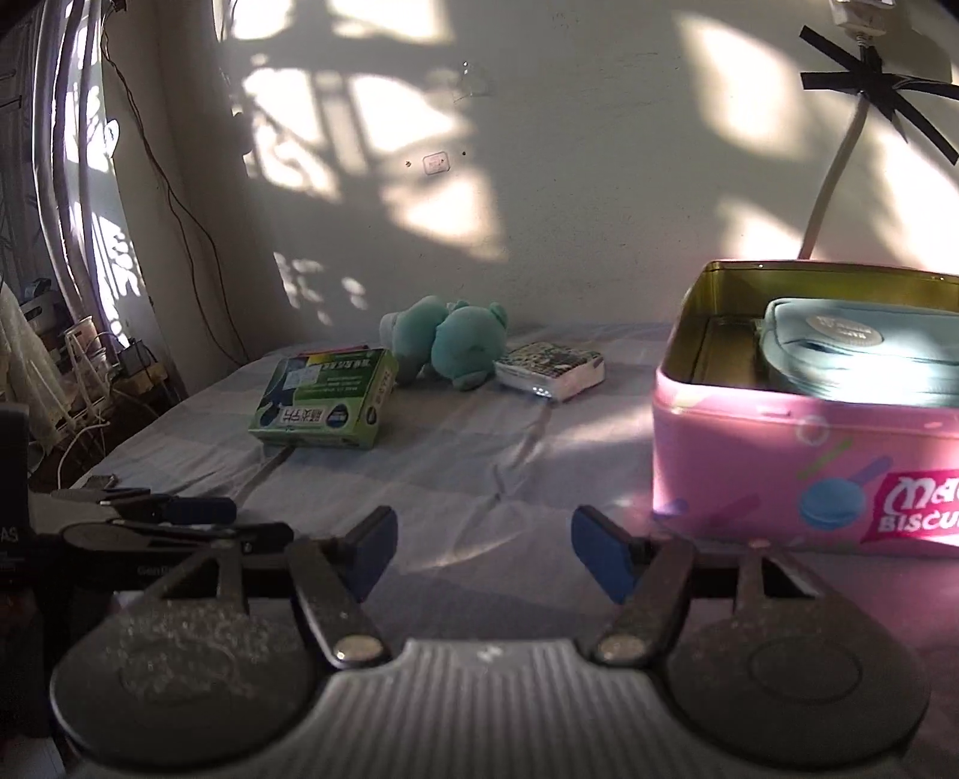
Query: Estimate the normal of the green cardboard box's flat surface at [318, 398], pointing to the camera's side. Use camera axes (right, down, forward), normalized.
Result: [-0.34, -0.55, -0.76]
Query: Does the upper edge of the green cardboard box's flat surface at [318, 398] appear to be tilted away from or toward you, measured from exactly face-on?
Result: Away.
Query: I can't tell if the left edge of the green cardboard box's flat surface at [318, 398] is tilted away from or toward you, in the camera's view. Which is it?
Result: Away.
